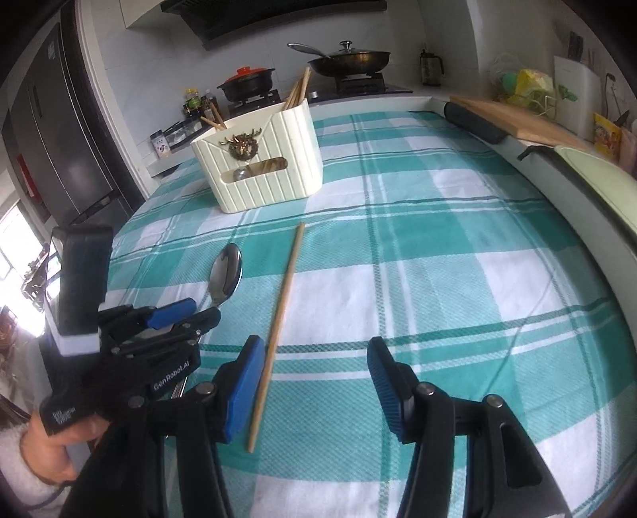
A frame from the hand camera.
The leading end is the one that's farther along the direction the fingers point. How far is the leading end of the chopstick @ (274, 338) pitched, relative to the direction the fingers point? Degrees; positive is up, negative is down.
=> 34
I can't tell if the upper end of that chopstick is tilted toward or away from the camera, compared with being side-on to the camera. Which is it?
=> Away from the camera
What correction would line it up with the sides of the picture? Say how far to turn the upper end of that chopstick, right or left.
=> Turn it left by 13°
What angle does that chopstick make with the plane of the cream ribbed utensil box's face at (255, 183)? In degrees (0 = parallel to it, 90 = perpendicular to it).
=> 85°
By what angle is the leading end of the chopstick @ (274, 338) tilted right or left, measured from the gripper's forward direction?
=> Right by 8°
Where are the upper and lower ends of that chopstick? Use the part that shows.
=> (302, 222) and (250, 452)
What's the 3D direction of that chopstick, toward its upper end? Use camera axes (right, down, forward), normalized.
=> x=0.11, y=-0.70, z=0.70
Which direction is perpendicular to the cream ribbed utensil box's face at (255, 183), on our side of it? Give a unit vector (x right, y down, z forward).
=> x=-0.03, y=0.71, z=-0.71
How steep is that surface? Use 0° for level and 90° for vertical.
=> 90°
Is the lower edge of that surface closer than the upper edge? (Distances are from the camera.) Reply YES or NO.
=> NO
